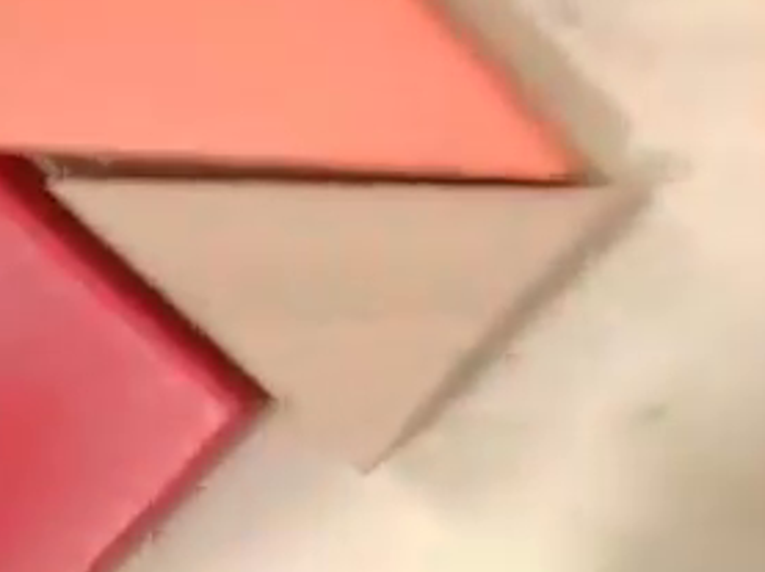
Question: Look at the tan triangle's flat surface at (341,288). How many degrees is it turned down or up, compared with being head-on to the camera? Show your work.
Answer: Normal (right, down, forward): [-0.26, 0.19, -0.95]
Result: Down by 12 degrees.

